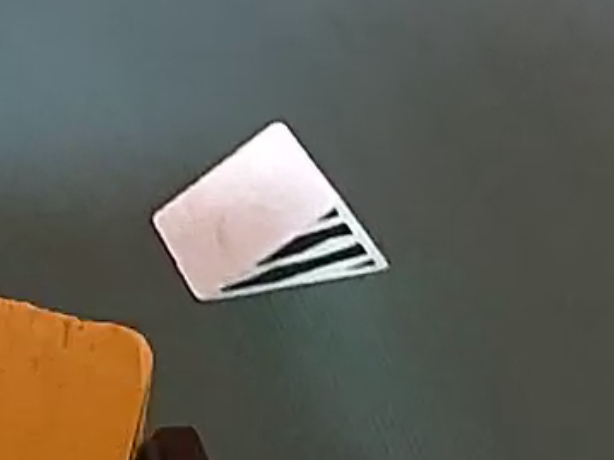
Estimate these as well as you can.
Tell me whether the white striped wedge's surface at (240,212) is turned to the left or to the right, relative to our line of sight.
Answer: Left
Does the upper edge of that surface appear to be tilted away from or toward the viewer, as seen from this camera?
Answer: Away
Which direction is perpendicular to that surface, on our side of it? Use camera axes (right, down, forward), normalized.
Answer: (-0.33, -0.39, -0.86)
